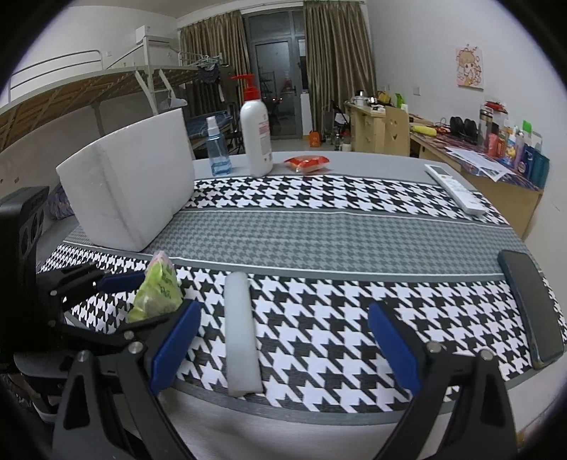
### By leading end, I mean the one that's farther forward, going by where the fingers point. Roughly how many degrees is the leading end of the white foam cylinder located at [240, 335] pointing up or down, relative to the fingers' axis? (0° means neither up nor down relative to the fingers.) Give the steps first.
Ends: upper [237, 272]; lower [246, 396]
Axis, lower to upper (right, down, forward): (-0.17, -0.57, 0.80)
Fingers: (0.00, -0.21, 0.98)
Result: up by 24°

